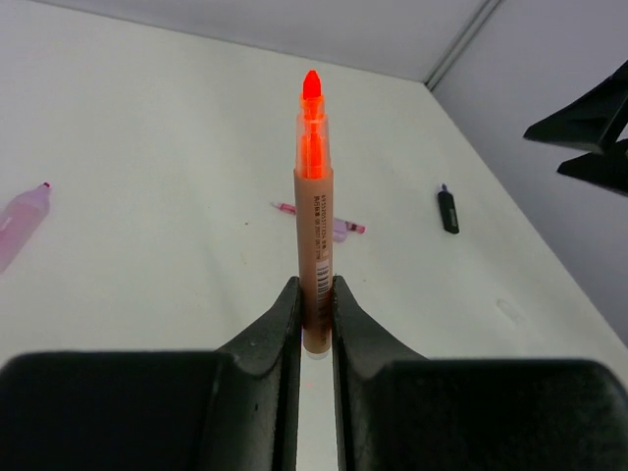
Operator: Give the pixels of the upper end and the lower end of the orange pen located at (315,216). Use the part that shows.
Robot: (312,70) and (317,357)
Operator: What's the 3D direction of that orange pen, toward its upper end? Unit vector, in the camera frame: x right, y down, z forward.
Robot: x=-0.02, y=-0.84, z=-0.55
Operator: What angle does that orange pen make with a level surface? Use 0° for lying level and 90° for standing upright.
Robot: 59 degrees
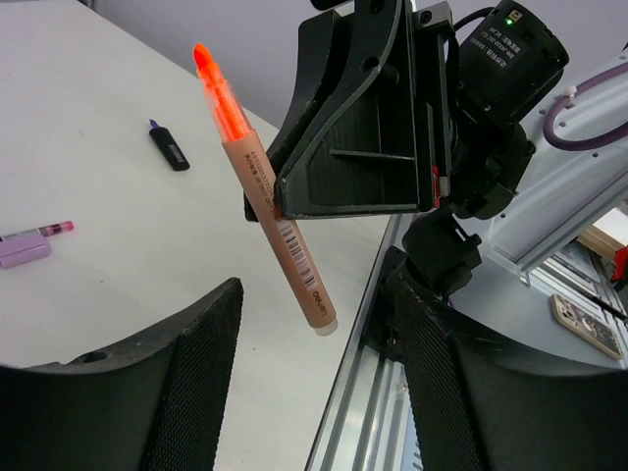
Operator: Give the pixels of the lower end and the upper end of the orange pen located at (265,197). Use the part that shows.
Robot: (327,334) and (196,45)
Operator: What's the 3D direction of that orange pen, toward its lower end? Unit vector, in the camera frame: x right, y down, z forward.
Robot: x=0.35, y=0.84, z=0.42
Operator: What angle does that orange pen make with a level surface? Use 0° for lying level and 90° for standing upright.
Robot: 42 degrees
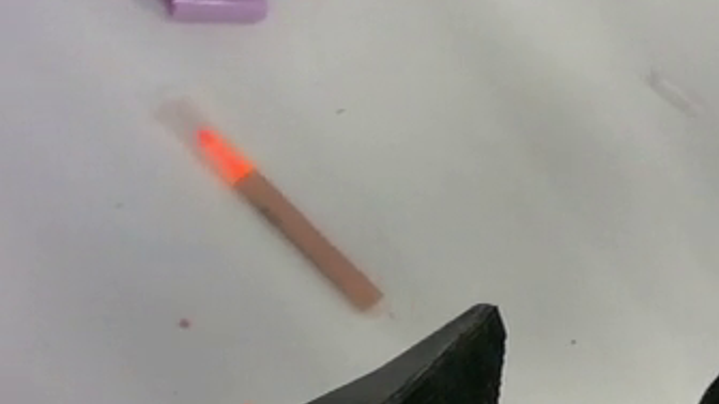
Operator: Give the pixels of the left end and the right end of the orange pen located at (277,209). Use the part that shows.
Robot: (169,105) and (375,303)
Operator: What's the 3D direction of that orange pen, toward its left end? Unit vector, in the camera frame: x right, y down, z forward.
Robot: x=-0.69, y=-0.72, z=0.05
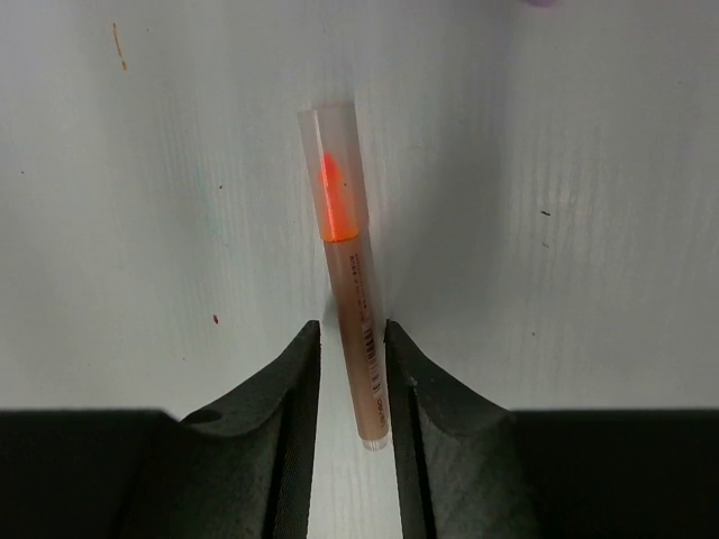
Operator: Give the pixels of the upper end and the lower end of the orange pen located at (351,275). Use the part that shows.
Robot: (322,103) and (380,448)
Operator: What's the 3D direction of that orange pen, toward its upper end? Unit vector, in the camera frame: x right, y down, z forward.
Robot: x=-0.15, y=-0.95, z=-0.28
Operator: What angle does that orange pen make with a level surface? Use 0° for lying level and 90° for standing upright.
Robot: 3 degrees
